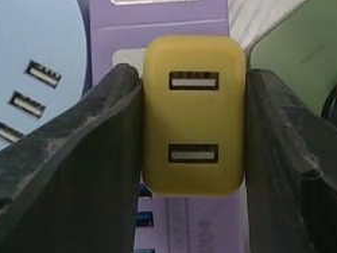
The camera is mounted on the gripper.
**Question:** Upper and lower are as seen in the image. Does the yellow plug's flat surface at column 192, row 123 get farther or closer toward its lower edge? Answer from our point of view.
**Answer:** Farther.

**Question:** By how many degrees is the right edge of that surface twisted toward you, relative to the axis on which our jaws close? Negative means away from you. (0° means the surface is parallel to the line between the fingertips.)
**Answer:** -2

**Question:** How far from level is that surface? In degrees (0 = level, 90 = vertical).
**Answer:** 6 degrees.

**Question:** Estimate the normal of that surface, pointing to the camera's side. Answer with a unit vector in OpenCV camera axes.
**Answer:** x=-0.02, y=0.19, z=-0.98

